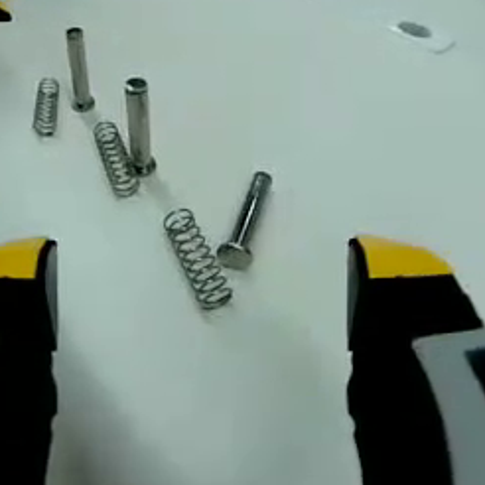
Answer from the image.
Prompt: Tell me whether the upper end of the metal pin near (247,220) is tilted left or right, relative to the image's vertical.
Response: Right.

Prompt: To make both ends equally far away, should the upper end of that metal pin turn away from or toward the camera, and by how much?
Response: Turn it toward the camera by 42°.

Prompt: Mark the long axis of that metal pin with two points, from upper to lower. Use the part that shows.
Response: (264,172) and (229,267)

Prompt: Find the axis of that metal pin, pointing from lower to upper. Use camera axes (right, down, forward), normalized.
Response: x=0.25, y=-0.74, z=0.62

